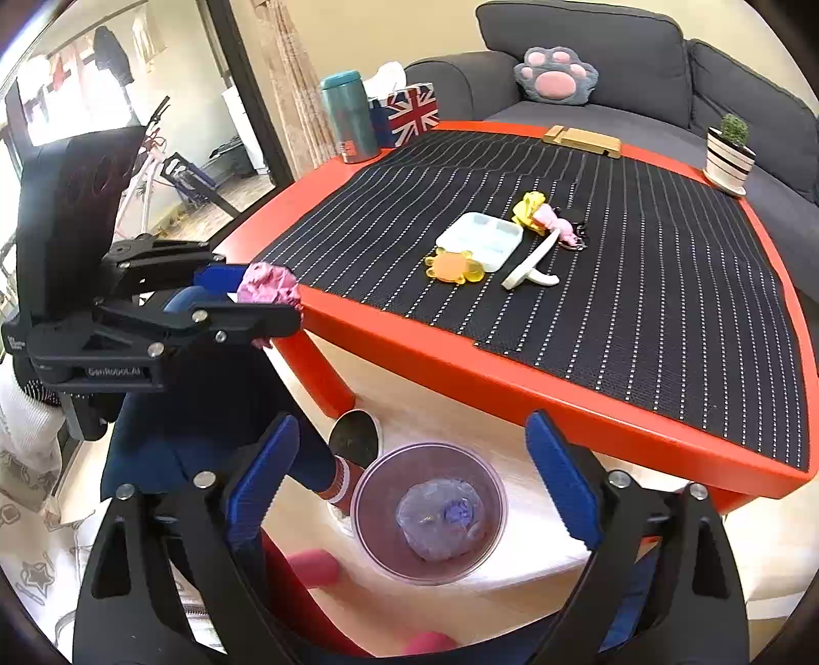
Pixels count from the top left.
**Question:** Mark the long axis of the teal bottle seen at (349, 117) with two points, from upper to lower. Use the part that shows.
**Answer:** (336, 73) and (363, 161)

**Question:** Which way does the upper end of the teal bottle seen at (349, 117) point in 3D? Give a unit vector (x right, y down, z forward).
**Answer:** [-0.20, -0.63, -0.75]

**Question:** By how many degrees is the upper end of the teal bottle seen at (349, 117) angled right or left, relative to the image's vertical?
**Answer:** left by 17 deg

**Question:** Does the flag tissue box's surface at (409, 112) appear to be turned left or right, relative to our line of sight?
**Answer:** right

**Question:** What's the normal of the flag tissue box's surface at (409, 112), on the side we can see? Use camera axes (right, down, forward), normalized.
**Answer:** [0.82, 0.32, -0.47]

